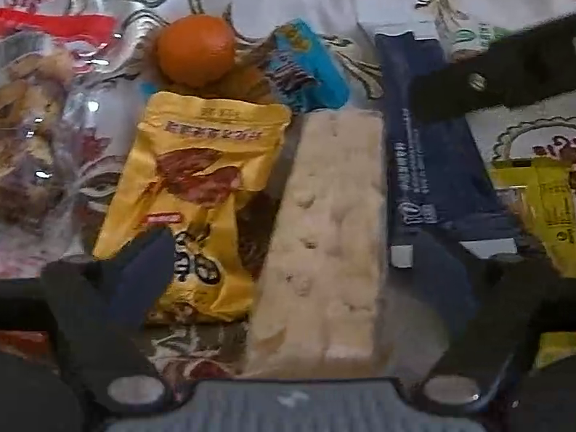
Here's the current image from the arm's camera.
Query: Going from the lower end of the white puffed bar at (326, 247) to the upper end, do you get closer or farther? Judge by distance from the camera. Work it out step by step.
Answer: Ends: upper (347, 107); lower (302, 386)
Axis, lower to upper (right, down, forward): (0.17, -0.67, 0.72)
Result: farther
